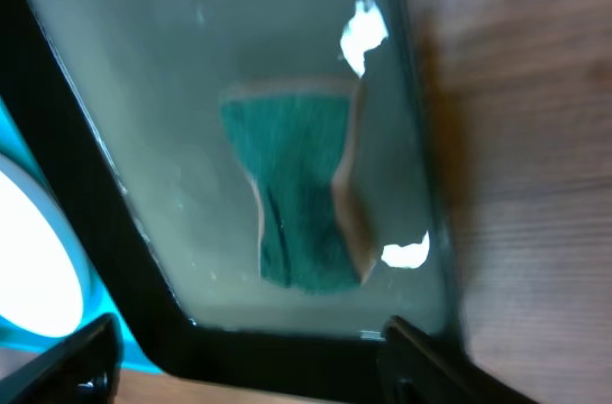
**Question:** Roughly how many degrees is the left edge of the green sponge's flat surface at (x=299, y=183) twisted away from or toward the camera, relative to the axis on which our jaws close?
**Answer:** away by 7°

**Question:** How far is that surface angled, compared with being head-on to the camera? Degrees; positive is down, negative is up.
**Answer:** 20

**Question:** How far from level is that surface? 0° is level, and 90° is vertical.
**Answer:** 16°

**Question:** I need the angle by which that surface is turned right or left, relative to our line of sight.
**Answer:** left by 1°

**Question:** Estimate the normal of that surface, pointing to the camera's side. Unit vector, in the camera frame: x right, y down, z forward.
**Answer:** (0.00, 0.39, -0.92)

